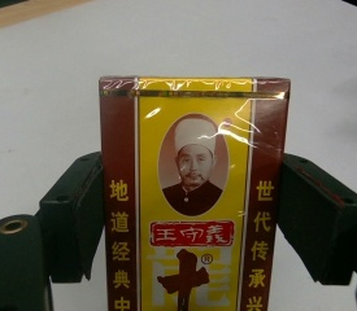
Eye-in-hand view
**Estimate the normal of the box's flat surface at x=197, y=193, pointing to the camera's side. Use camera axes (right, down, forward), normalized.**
(0.06, 0.18, -0.98)

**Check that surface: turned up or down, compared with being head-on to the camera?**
down

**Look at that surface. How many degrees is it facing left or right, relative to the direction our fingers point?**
0 deg

